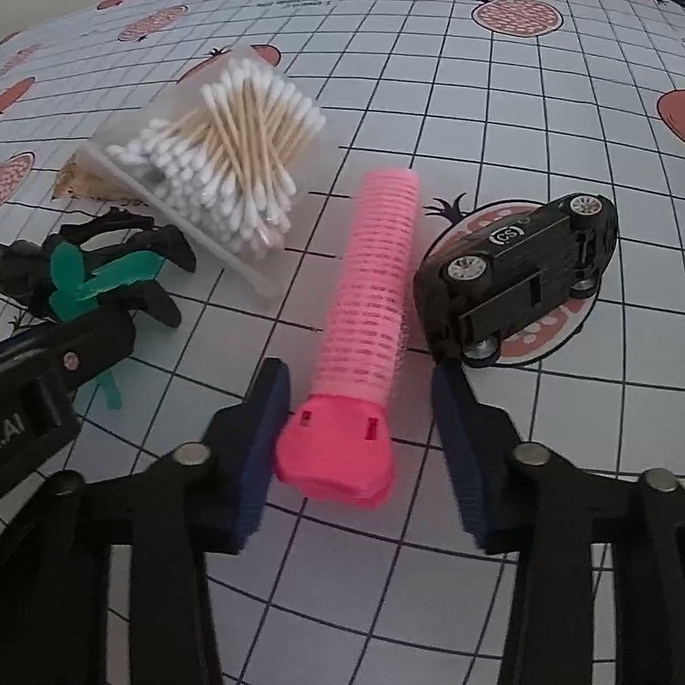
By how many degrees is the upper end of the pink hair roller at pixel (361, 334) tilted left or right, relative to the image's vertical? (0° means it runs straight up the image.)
Right by 12°.
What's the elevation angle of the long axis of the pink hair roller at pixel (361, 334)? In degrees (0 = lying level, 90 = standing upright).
8°.
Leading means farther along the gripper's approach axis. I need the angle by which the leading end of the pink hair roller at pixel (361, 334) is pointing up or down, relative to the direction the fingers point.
Up by 32°.
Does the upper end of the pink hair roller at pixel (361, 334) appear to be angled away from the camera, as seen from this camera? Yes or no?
Yes.
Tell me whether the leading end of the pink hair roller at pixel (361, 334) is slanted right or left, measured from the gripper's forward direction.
Right.
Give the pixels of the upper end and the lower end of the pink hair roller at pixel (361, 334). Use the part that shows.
(396, 167) and (325, 500)
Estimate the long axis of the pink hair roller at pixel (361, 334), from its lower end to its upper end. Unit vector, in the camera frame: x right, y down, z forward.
[0.20, -0.84, 0.51]
